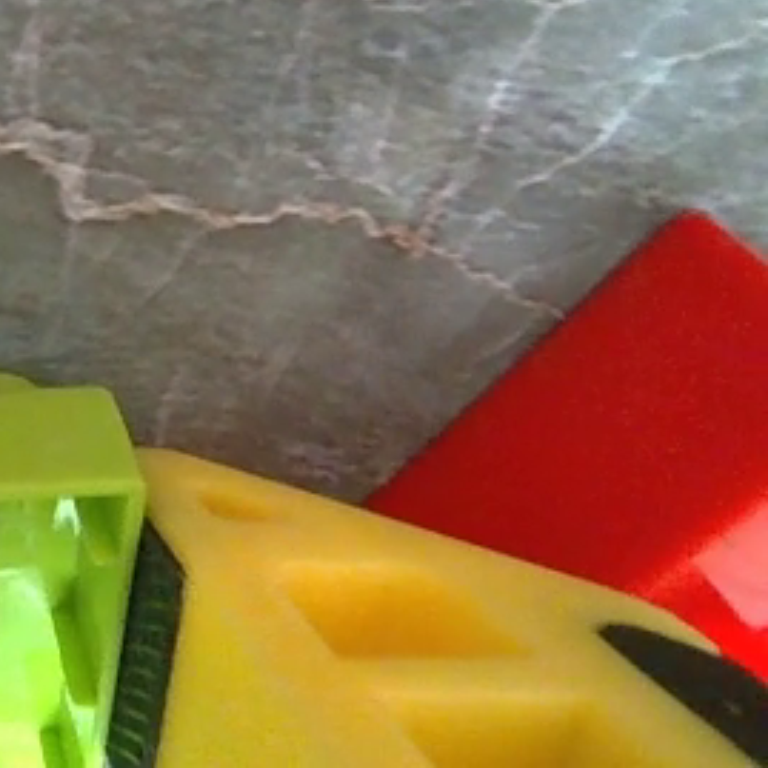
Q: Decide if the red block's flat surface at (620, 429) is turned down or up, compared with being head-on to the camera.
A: up
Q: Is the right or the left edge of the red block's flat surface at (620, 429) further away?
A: left
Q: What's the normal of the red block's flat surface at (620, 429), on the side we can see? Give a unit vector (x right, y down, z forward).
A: [-0.60, -0.32, -0.73]
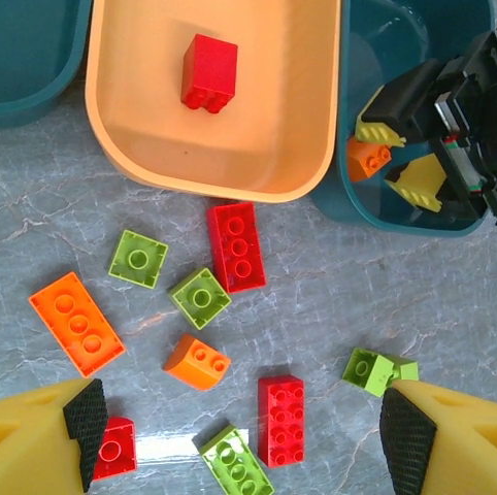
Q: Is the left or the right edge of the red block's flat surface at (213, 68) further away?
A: right
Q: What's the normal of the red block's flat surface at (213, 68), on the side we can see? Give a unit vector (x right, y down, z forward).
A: [0.39, -0.03, -0.92]
